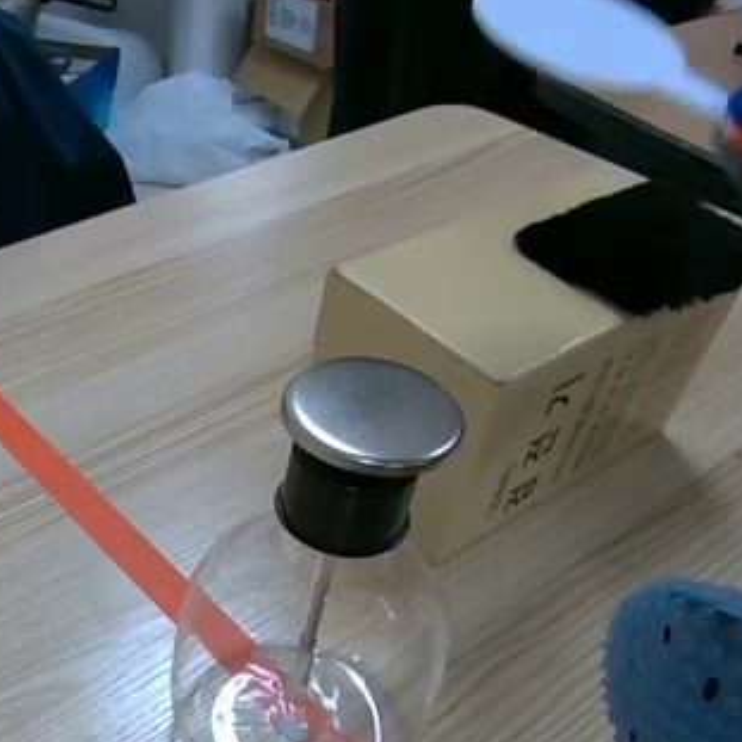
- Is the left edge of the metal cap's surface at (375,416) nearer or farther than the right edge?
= Nearer.
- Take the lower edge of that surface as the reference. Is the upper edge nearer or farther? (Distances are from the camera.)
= Farther.
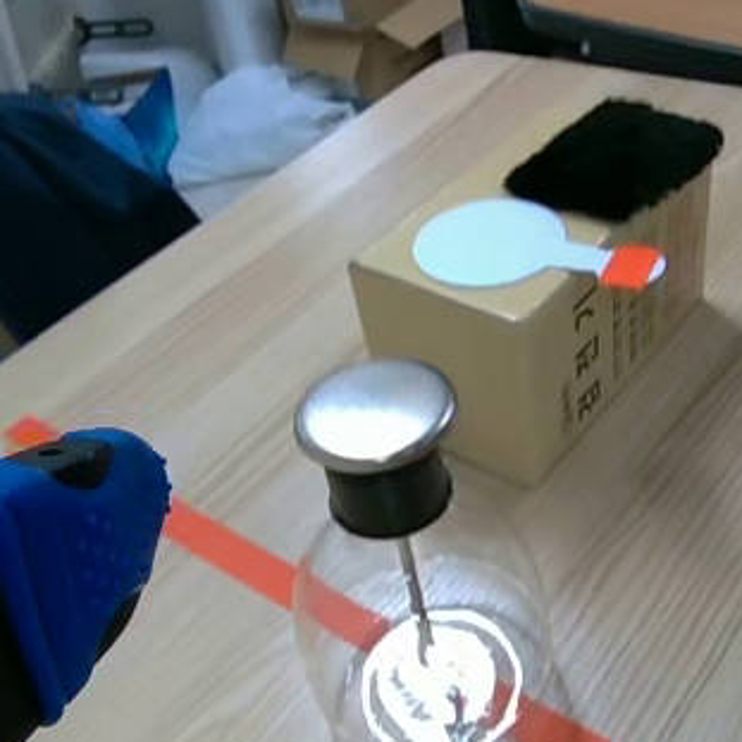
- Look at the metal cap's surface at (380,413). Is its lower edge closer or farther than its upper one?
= Closer.
